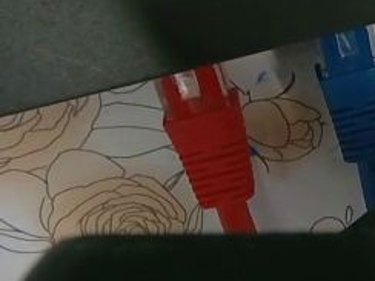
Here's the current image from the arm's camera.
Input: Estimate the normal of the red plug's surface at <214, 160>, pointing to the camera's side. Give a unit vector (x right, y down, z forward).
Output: x=-0.03, y=0.49, z=-0.87
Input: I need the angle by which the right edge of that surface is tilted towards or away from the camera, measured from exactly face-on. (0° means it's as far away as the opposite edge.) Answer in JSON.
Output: {"direction": "none", "degrees": 0}
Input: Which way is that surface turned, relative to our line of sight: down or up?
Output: down
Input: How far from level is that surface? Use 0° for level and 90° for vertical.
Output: 2°
